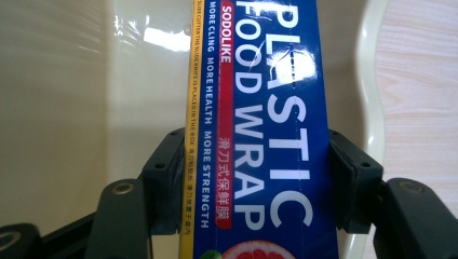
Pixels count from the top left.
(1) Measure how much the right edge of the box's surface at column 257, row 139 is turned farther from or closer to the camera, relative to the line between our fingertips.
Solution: 3 degrees farther
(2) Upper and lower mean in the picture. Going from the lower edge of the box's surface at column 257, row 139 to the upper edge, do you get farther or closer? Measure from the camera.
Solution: farther
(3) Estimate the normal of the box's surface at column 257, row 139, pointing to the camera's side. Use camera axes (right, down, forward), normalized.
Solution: [0.05, -0.23, -0.97]
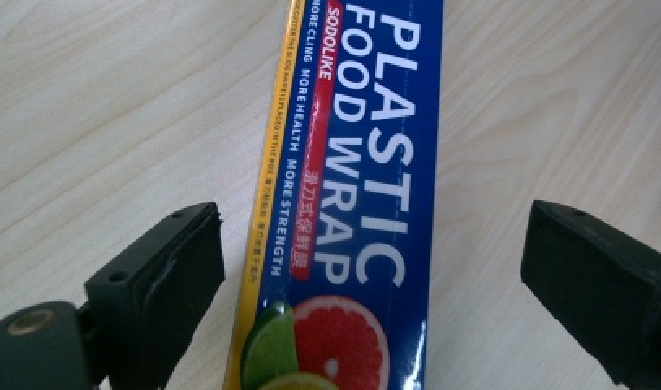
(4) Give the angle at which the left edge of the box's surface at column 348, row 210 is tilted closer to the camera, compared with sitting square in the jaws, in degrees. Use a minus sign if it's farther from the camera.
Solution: 11
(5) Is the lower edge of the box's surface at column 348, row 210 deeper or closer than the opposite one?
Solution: closer
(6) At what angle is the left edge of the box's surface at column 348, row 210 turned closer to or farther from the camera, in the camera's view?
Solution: 13 degrees closer
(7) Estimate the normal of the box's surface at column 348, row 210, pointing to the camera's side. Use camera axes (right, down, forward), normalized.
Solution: [0.17, -0.23, -0.96]
